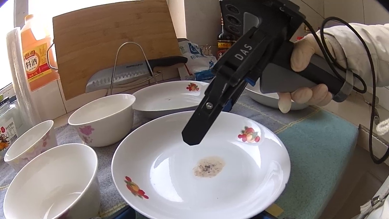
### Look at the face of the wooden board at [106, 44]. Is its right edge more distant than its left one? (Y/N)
Y

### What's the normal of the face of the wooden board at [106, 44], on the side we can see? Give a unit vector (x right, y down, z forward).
(0.58, -0.02, -0.81)

